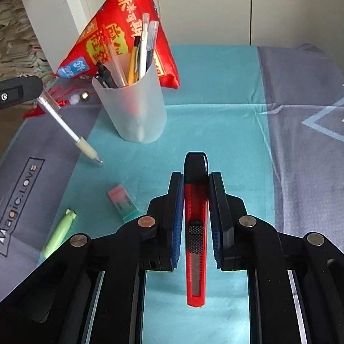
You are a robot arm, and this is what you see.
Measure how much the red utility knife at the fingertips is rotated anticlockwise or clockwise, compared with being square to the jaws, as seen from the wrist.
0 degrees
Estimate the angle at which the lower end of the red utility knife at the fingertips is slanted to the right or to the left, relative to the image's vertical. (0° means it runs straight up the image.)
0 degrees
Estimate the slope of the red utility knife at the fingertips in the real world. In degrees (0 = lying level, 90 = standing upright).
40 degrees
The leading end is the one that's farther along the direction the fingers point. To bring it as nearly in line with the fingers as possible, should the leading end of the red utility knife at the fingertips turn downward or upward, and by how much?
turn it downward by 73 degrees
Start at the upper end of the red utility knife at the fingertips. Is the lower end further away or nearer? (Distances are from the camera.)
further away
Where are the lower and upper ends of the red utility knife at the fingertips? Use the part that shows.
(195, 306) and (195, 184)
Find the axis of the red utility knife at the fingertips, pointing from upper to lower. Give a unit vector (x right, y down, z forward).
[0.01, 0.98, 0.19]
